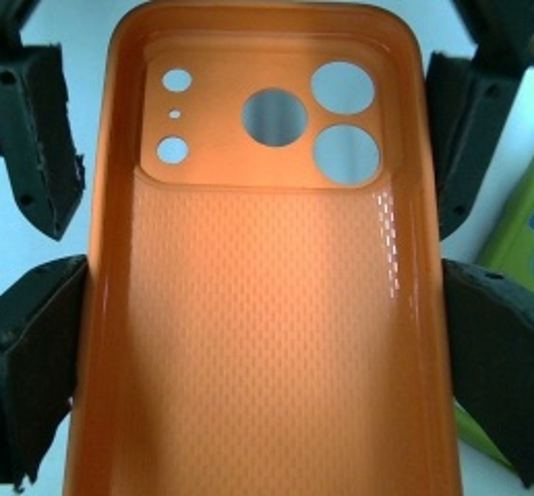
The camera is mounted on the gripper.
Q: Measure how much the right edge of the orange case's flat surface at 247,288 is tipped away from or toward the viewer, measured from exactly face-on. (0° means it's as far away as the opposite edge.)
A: Away from the viewer by 3 degrees
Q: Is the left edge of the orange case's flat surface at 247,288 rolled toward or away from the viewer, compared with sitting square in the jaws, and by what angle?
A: Away from the viewer by 1 degree
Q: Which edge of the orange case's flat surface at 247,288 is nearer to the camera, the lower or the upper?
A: The lower edge
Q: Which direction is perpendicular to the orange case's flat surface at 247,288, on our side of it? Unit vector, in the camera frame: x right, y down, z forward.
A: (0.10, -0.23, -0.97)
